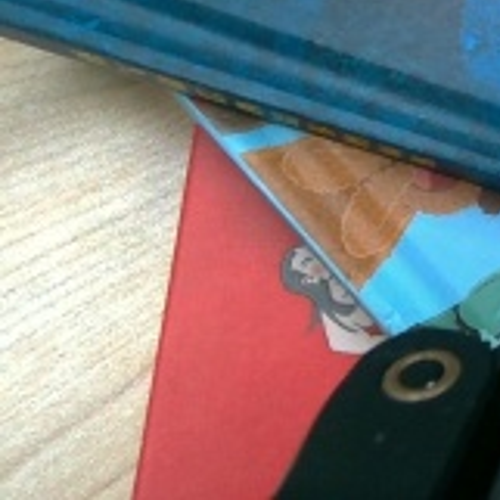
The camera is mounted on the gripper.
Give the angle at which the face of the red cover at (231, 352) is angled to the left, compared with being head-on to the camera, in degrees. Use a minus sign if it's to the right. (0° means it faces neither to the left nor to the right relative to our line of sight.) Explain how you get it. Normal (right, down, forward): (-0.17, -0.12, -0.98)
Result: 10
